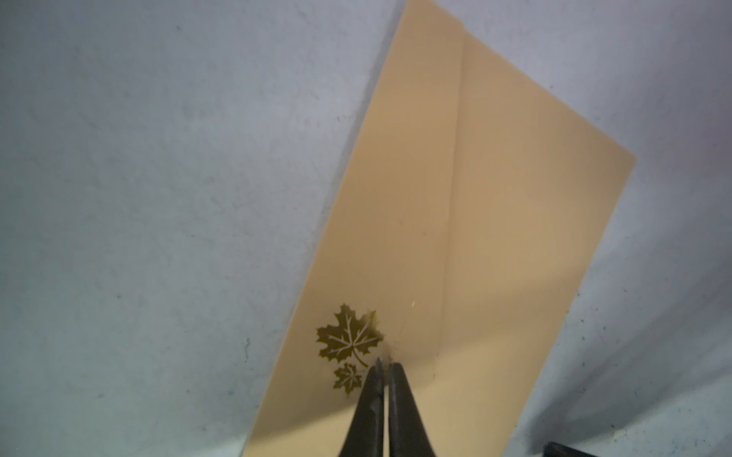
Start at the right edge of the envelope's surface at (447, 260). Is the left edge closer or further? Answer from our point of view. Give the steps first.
Normal (right, down, forward): [0.20, 0.18, -0.96]
Result: closer

